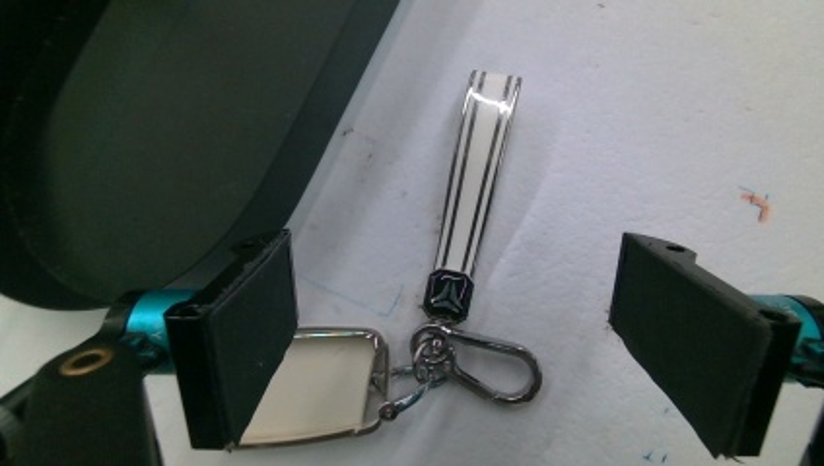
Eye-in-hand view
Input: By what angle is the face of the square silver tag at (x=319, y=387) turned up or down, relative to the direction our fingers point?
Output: up by 27 degrees
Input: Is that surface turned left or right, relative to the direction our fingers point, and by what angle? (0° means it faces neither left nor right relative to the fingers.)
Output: left by 9 degrees
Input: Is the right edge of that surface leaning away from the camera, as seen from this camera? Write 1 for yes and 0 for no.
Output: 0
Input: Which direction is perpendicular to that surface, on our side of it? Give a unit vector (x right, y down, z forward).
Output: [-0.13, -0.15, -0.98]
